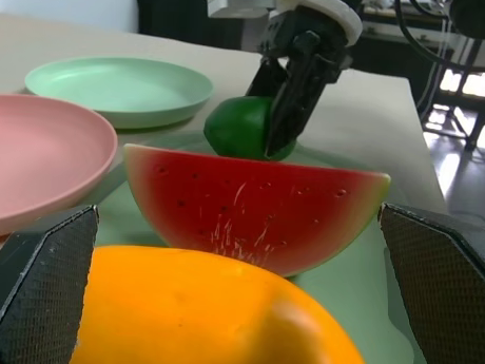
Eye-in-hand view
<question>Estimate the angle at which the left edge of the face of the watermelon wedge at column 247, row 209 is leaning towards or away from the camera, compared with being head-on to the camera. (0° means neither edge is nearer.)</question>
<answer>Away from the camera by 5 degrees</answer>
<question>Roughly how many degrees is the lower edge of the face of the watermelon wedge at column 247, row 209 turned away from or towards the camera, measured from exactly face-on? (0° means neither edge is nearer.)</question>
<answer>Away from the camera by 8 degrees</answer>
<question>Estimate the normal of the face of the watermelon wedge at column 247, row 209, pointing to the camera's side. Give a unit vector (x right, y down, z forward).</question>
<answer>x=-0.10, y=0.07, z=-0.99</answer>
